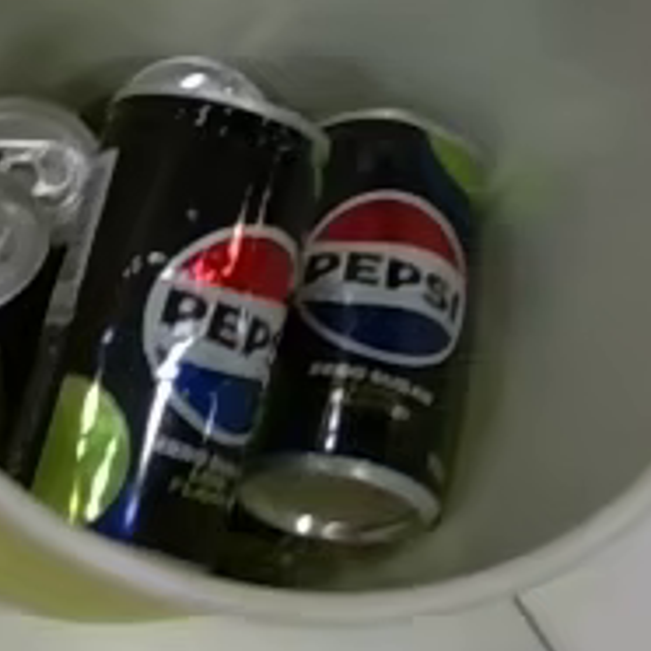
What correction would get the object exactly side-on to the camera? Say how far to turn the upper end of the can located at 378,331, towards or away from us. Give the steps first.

Ends: upper 414,110; lower 341,545
Axis, lower to upper (right, down, forward): (0.15, -0.87, 0.46)
Result: turn it 28° towards us

